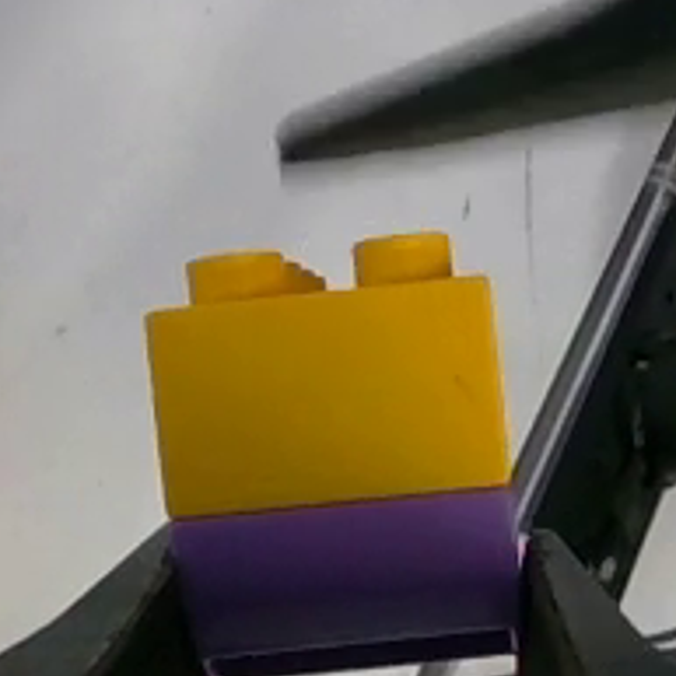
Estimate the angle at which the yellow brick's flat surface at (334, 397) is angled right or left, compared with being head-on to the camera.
4 deg left
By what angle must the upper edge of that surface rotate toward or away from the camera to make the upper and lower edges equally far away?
turn it 3 deg away from the camera
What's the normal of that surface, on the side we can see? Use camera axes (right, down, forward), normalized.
(-0.06, 0.00, -1.00)
